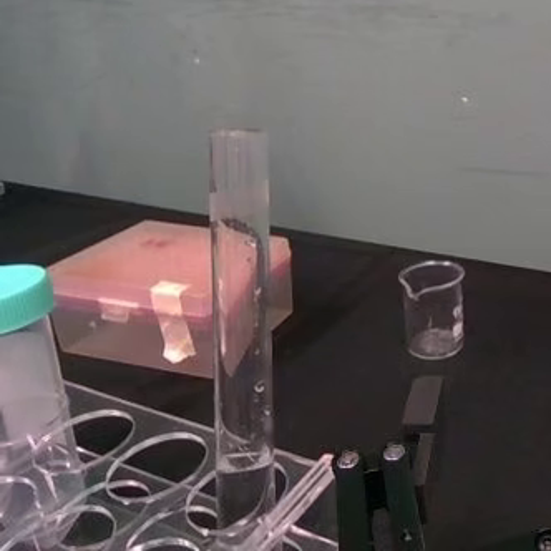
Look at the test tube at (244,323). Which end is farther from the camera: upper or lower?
lower
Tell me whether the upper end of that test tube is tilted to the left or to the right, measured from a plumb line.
right
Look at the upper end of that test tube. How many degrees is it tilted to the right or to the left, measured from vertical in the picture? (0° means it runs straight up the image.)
1 deg left
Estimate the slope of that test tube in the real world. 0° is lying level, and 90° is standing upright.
68 deg
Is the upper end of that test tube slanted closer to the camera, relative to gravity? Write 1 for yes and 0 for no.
0
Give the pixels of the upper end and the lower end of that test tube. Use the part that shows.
(243,130) and (247,540)
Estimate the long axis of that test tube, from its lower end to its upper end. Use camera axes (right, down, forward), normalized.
(-0.04, -0.99, -0.12)
